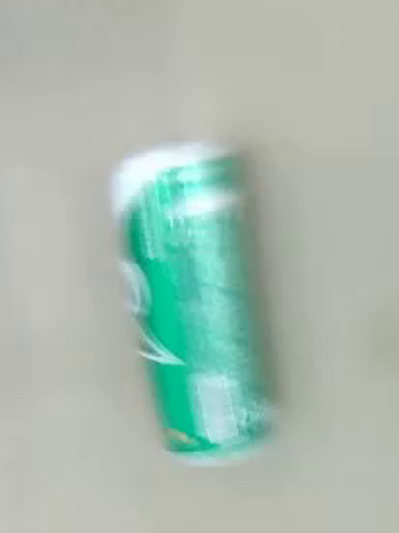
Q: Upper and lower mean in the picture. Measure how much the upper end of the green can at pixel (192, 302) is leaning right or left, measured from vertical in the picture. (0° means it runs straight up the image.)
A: Left by 11°
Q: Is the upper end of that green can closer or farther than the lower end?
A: Closer
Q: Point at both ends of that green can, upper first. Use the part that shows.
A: (165, 146) and (226, 458)
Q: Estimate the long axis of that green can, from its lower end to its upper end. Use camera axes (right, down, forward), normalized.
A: (-0.19, -0.97, -0.15)
